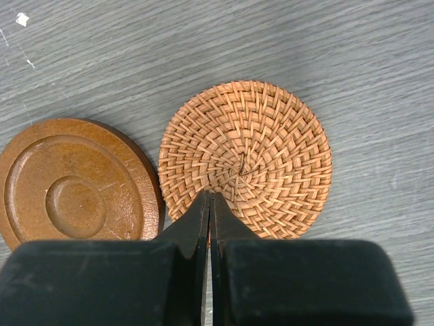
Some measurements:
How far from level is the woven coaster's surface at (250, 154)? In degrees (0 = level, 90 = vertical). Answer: 1 degree
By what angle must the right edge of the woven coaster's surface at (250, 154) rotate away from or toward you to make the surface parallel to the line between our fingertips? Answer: turn it away from me by 8 degrees
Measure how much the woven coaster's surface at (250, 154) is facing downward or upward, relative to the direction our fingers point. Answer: up by 40 degrees
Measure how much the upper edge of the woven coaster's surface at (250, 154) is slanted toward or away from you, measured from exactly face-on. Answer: toward by 8 degrees
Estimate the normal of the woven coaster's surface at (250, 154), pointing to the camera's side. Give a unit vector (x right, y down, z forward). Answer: (-0.12, 0.17, -0.98)
